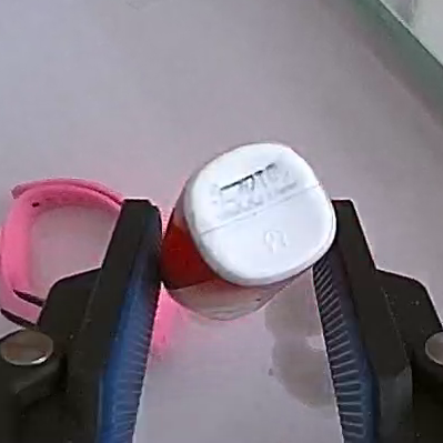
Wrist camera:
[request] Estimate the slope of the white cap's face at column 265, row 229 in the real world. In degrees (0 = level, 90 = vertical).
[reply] 13 degrees.
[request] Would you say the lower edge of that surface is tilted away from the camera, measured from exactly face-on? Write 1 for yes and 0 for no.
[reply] 0
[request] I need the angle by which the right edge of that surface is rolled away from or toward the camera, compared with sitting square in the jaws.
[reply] 2 degrees toward the camera.
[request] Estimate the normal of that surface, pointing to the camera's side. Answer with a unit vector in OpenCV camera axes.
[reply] [-0.03, -0.19, -0.98]
